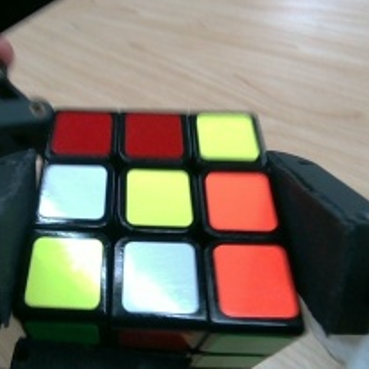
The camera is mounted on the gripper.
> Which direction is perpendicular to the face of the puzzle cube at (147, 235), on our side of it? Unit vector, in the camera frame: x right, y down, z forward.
(0.10, -0.54, -0.83)
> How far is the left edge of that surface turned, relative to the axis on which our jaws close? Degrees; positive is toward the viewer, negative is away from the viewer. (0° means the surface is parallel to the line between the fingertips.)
-3
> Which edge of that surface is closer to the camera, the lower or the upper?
lower
